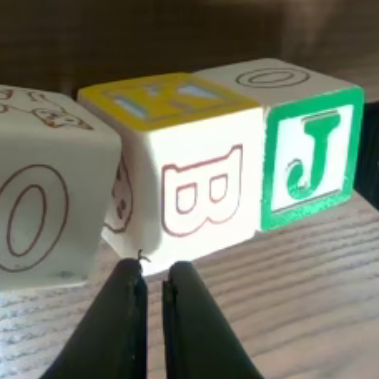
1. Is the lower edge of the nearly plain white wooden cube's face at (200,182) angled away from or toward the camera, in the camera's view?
away
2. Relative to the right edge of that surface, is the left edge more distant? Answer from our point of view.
no
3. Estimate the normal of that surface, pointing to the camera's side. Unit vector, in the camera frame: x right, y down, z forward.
(0.56, 0.34, -0.75)
